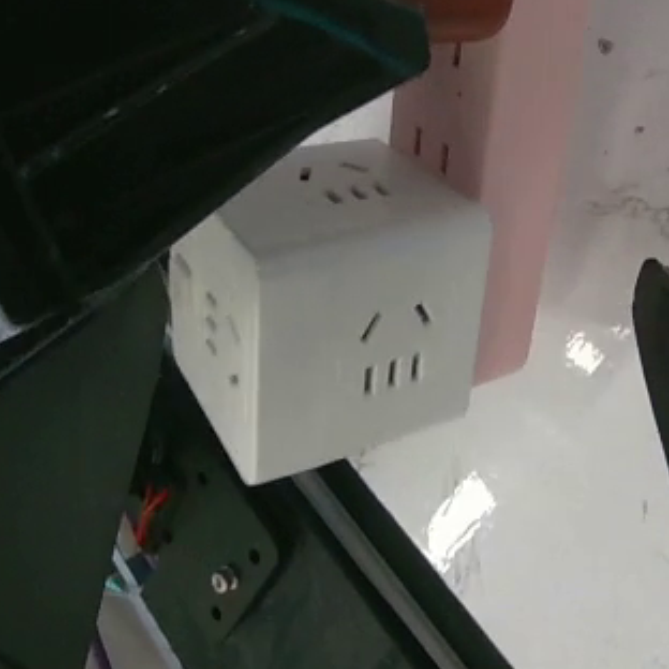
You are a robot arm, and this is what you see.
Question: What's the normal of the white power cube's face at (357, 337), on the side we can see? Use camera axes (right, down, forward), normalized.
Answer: [0.43, 0.50, -0.75]

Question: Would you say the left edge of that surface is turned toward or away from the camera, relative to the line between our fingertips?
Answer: toward the camera

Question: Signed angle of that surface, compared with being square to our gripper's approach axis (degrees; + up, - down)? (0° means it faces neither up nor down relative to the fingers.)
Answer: 26

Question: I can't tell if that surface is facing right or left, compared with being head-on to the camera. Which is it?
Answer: right

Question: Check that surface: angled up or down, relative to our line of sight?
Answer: down

